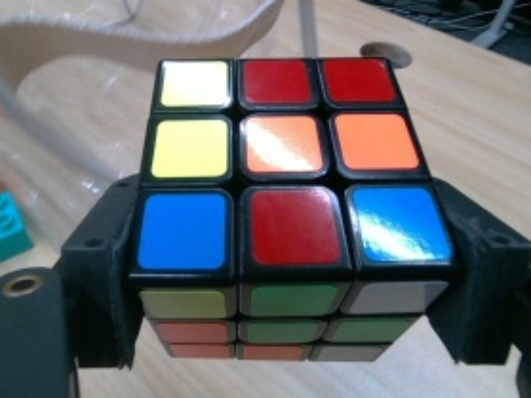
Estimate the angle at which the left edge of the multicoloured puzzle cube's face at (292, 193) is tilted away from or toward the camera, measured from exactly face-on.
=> 6 deg toward
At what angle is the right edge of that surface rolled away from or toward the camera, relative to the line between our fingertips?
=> 1 deg toward
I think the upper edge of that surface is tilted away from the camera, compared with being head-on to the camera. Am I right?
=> yes
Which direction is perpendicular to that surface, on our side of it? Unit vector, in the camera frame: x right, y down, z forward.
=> (0.04, -0.52, -0.86)
